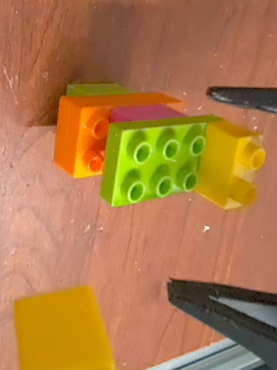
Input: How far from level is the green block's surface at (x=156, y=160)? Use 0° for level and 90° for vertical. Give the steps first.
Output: Normal (right, down, forward): (0.56, 0.36, -0.75)
Up: (0.61, 0.40, -0.68)
Result: 6°.
